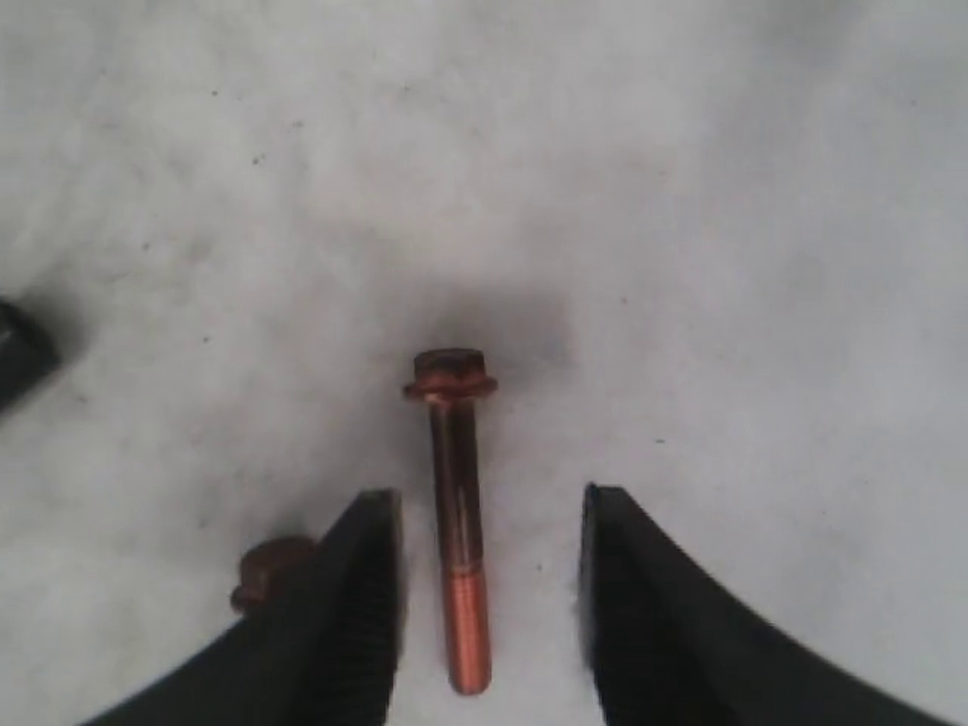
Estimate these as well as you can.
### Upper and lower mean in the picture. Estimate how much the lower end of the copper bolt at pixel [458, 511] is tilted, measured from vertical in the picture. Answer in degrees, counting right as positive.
5

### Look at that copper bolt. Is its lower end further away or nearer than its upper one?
Further away.

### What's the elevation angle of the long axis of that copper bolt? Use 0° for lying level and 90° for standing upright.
4°.

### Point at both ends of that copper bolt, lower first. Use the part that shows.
[473, 694] and [445, 349]

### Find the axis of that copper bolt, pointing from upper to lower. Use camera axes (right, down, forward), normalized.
(0.08, 0.99, 0.12)

